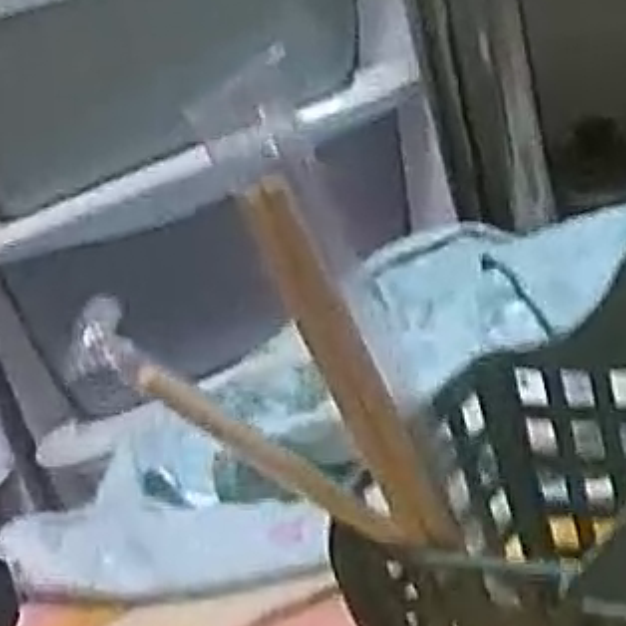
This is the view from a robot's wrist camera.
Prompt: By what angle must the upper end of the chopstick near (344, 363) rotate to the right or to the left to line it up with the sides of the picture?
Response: Turn it right by 27°

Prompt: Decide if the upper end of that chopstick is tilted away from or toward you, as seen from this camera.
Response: Toward

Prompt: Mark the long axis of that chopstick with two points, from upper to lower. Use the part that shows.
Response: (254, 178) and (442, 546)

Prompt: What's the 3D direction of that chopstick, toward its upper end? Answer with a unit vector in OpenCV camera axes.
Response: x=-0.45, y=-0.83, z=-0.33

